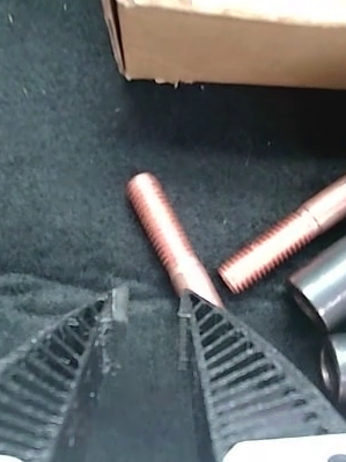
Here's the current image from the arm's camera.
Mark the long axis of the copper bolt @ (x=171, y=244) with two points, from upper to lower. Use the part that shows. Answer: (x=132, y=176) and (x=210, y=311)
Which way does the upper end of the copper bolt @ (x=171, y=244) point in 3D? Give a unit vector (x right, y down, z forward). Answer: [-0.49, -0.84, 0.24]
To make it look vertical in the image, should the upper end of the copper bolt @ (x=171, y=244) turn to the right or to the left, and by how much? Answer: Turn it 30° right
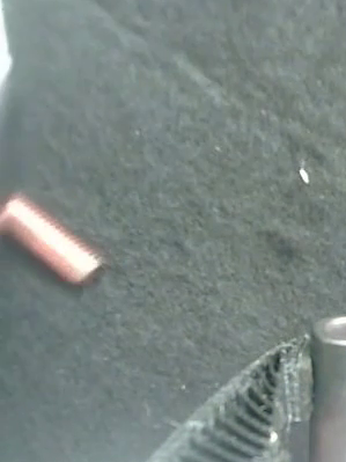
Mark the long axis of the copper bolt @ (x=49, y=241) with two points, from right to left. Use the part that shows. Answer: (x=92, y=276) and (x=3, y=202)
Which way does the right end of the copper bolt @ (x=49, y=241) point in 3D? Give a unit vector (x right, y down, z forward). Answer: [0.72, 0.66, -0.21]
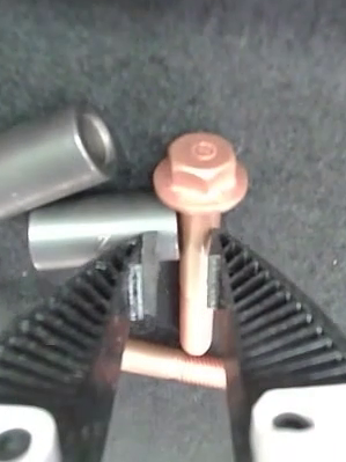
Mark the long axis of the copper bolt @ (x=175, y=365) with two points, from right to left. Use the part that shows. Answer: (x=227, y=376) and (x=123, y=355)
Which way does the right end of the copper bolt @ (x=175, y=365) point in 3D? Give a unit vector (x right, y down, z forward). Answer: [0.98, 0.22, 0.02]
